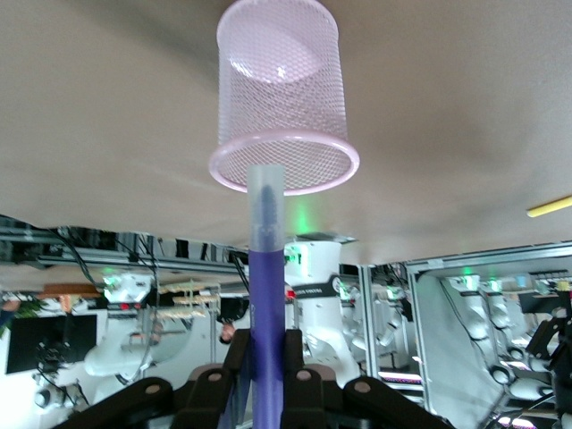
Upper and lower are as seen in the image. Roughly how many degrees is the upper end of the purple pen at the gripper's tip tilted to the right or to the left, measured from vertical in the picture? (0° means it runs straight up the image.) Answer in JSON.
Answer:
{"direction": "left", "degrees": 1}
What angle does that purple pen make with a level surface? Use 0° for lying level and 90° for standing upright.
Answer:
71°
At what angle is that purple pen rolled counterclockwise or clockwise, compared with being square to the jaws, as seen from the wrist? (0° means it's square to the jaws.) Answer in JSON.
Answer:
{"direction": "none", "degrees": 0}
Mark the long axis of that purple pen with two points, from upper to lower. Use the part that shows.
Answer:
(265, 164) and (270, 428)
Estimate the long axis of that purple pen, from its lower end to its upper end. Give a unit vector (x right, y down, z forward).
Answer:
x=-0.01, y=-1.00, z=-0.06
